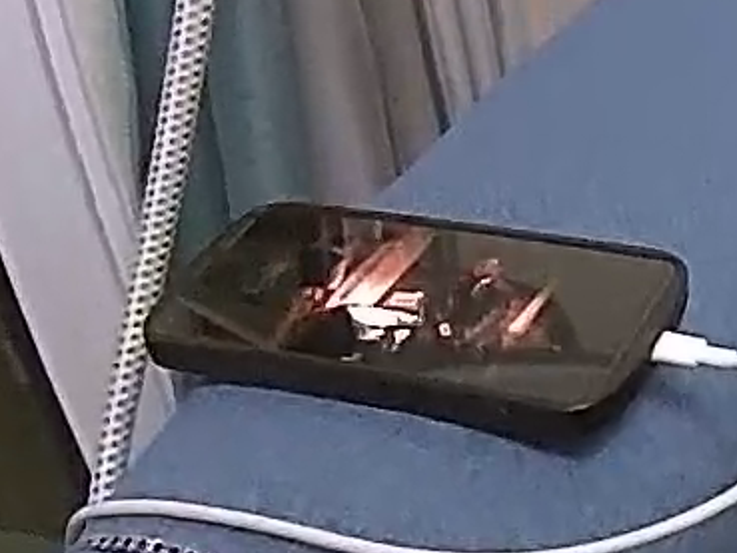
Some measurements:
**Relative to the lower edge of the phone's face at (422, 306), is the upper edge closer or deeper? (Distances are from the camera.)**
deeper

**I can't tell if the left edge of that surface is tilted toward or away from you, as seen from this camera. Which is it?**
away

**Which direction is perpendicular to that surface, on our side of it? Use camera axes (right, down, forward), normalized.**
x=-0.19, y=-0.82, z=-0.54

